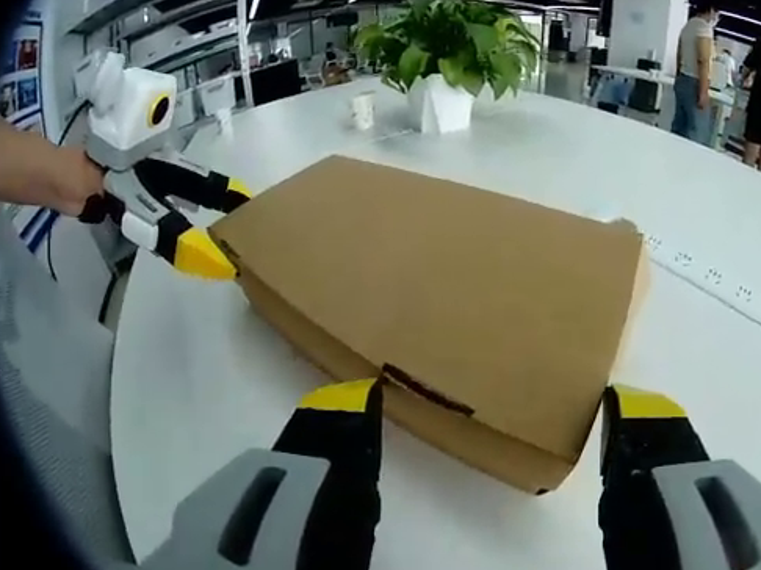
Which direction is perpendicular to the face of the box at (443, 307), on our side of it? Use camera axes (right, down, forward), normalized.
[-0.22, -0.70, -0.68]
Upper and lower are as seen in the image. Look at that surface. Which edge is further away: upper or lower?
upper
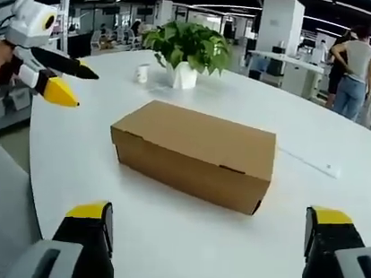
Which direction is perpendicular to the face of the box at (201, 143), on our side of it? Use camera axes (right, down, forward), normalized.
[0.06, -0.83, -0.56]
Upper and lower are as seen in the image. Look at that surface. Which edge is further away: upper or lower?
upper
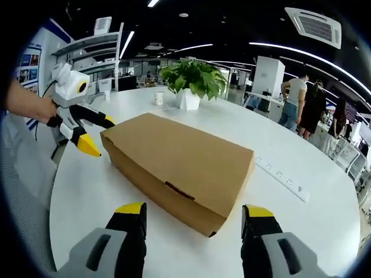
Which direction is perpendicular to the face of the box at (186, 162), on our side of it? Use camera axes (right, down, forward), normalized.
[0.06, -0.86, -0.50]
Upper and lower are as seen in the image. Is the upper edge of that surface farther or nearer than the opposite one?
farther
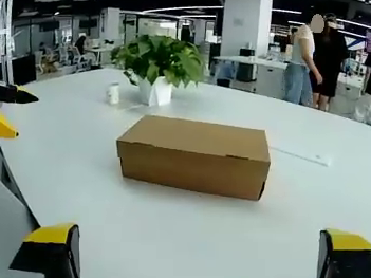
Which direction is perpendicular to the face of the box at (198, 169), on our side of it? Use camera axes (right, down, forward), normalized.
[-0.25, 0.44, -0.86]
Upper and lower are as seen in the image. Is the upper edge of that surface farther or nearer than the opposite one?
nearer
